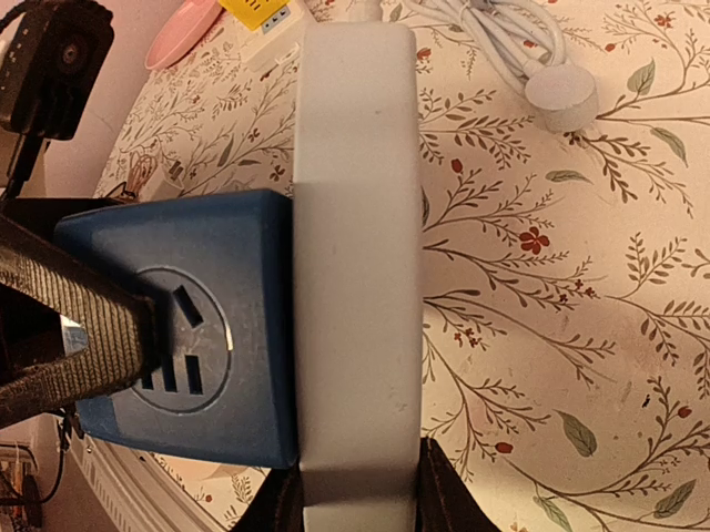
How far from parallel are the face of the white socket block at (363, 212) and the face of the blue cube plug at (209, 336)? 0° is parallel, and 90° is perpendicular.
4°

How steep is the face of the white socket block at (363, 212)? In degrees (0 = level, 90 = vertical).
32°

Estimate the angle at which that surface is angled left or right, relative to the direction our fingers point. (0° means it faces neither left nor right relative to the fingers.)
2° left

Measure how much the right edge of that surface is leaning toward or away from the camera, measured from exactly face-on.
1° toward

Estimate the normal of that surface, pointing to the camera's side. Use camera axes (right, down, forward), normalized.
(-0.04, -0.03, -1.00)

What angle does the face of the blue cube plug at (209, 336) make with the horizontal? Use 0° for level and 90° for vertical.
32°

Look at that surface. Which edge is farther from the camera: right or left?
Left

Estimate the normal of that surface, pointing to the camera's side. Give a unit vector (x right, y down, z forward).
(-0.08, 0.04, -1.00)

